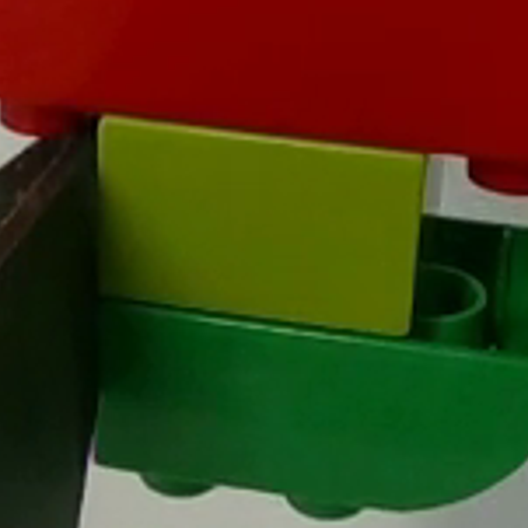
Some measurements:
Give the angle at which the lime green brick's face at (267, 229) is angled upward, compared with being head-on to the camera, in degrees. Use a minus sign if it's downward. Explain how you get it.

Normal (right, down, forward): (-0.23, 0.42, -0.88)
Result: -24

